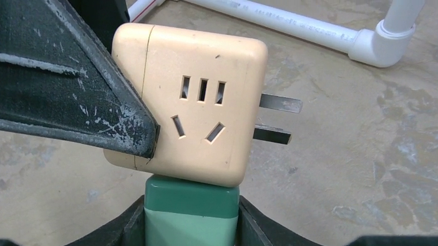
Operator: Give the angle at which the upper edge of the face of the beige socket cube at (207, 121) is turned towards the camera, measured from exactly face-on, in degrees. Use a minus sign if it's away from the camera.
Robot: 3
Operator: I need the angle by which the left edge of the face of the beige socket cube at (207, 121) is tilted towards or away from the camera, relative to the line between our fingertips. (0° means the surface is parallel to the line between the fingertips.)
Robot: away by 4°
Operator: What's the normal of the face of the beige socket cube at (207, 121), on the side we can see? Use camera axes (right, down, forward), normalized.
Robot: (0.02, 0.06, -1.00)
